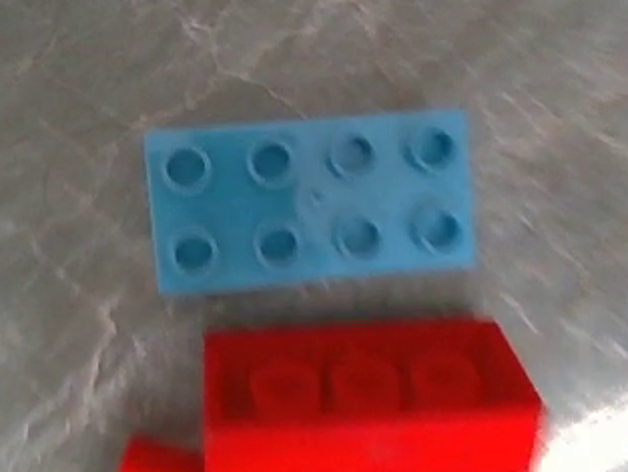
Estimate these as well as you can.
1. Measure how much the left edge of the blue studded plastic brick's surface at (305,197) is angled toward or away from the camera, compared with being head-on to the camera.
6 degrees toward the camera
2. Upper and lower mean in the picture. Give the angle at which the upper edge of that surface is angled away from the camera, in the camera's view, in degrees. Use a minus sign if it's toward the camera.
-2
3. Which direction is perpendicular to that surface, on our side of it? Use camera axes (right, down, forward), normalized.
[0.11, 0.07, -0.99]
